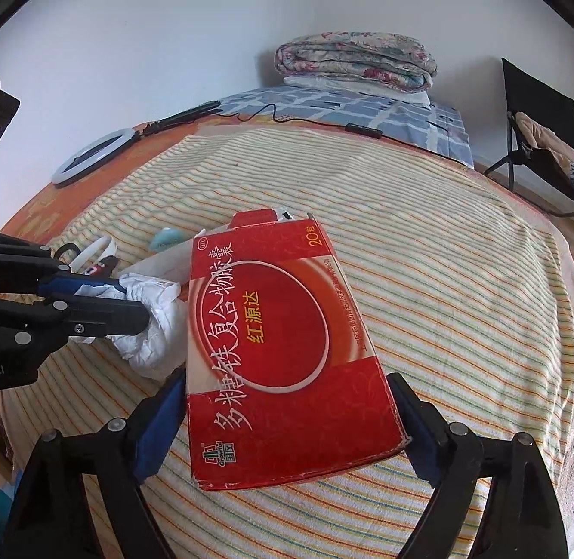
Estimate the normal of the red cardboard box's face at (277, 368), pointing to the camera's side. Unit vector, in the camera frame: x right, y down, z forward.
(-0.05, -0.67, -0.74)
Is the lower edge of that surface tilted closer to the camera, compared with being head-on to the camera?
yes
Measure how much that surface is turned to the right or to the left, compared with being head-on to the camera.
5 deg to the left
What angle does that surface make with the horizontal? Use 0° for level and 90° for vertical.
3 deg
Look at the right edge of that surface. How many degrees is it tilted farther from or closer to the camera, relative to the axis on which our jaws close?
3 deg closer to the camera
